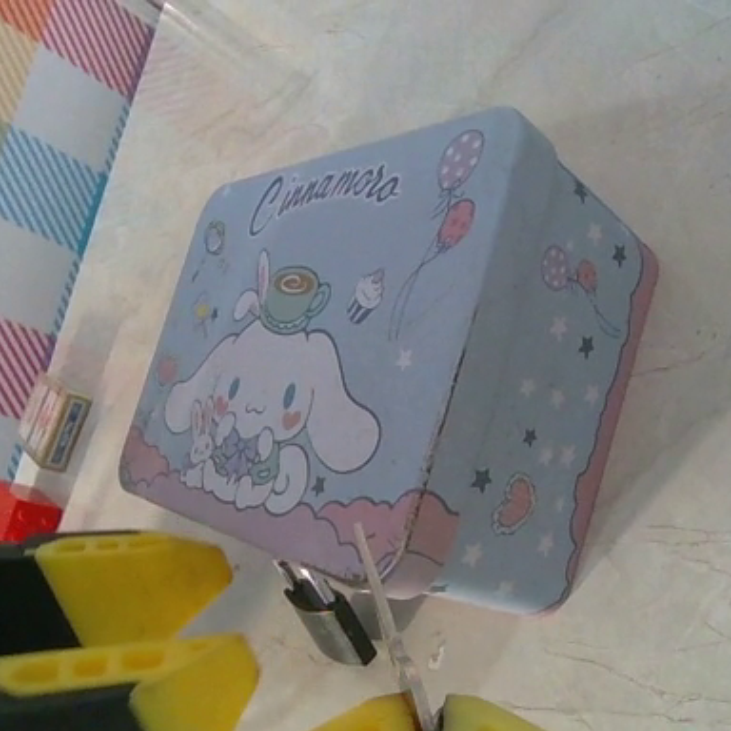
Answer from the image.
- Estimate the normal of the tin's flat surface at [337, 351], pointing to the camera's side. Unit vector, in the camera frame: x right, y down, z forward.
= (-0.73, -0.35, -0.59)
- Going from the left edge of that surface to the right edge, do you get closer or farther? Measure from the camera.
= closer
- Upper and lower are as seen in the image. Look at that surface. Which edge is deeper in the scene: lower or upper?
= upper
